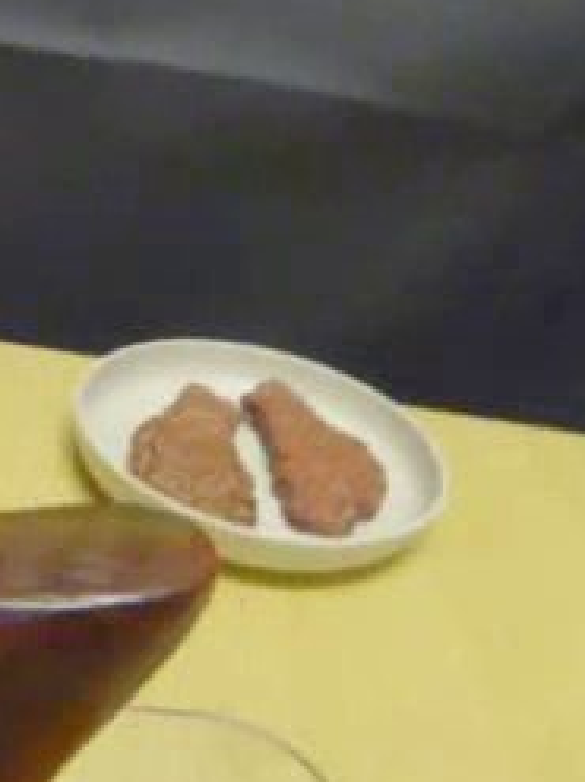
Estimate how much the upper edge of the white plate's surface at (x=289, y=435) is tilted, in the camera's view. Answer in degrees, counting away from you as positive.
57

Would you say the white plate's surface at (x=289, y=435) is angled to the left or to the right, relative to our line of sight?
To the right.

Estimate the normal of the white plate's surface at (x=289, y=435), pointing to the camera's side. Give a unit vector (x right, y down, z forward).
x=0.20, y=-0.85, z=-0.49

